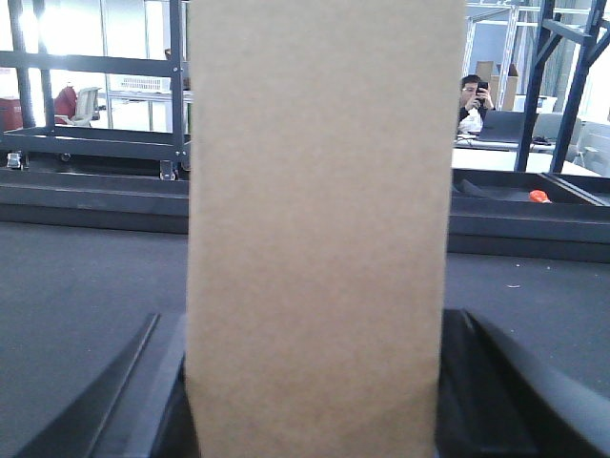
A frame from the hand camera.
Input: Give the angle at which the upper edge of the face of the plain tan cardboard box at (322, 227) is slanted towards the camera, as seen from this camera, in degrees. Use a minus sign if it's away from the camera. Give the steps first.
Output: Normal (right, down, forward): x=0.00, y=0.11, z=-0.99
Result: 6
